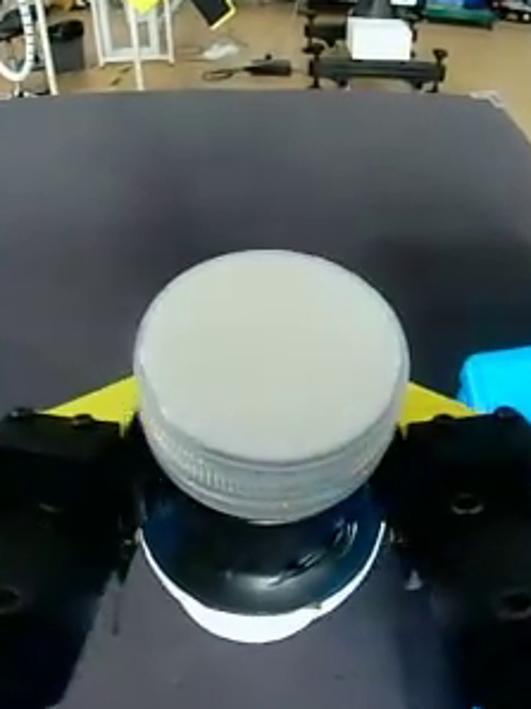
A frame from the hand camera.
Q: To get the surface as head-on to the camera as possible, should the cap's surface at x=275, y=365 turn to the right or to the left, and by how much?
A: Turn it left by 2°
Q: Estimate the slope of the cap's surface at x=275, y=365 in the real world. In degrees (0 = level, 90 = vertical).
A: 8°
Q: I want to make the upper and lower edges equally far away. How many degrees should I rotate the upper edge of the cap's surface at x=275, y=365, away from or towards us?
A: Turn it towards us by 27°
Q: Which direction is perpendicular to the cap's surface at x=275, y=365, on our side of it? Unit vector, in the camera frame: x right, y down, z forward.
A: (0.02, -0.47, -0.88)
